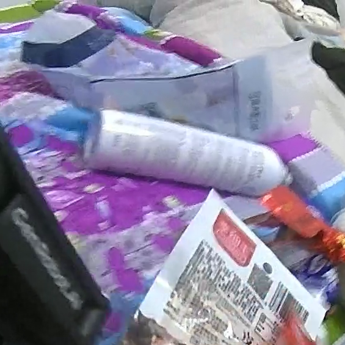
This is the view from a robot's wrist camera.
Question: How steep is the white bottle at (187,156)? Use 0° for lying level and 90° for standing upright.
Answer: 6 degrees

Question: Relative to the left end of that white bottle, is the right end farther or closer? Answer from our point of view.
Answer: farther

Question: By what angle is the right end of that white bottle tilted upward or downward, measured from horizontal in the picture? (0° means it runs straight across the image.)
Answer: down by 12 degrees

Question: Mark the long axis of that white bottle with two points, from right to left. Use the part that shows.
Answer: (286,181) and (86,138)

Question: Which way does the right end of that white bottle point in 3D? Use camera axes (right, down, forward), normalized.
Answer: [0.89, 0.19, 0.42]

